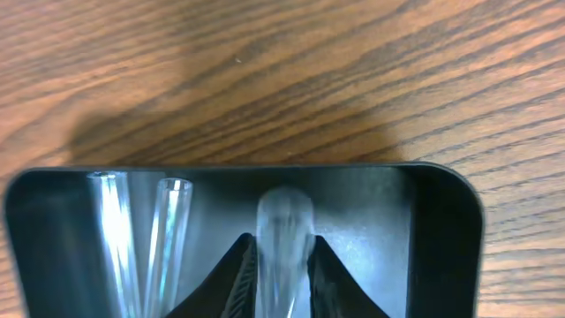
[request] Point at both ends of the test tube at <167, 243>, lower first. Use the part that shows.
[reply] <157, 317> and <176, 178>
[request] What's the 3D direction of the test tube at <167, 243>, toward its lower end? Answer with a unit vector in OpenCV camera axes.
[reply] (-0.21, 0.96, 0.18)
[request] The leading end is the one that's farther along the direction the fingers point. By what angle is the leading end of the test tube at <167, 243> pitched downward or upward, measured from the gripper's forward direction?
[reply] 66 degrees up.
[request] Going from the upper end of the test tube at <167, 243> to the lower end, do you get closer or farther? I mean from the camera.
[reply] Farther.
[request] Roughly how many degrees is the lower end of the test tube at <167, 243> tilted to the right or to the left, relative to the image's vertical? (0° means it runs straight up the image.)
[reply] 8 degrees left.
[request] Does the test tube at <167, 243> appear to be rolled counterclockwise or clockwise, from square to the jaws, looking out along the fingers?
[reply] CW.
